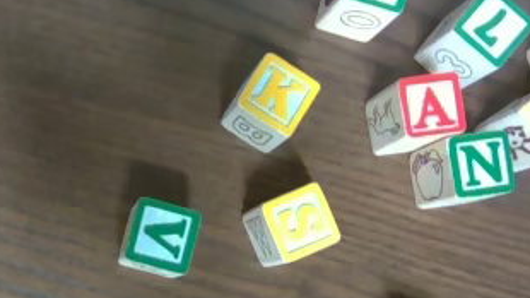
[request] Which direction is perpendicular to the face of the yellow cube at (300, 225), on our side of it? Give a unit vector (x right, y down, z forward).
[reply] x=0.32, y=-0.24, z=-0.91
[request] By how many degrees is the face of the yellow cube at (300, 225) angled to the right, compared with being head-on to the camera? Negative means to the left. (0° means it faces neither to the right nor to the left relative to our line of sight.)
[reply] 23
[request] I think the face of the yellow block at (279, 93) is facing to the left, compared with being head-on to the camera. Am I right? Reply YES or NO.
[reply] NO
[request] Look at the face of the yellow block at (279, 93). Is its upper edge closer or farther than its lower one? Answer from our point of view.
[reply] Farther.
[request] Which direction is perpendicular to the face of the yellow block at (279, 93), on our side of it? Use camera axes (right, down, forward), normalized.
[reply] x=0.32, y=-0.24, z=-0.92
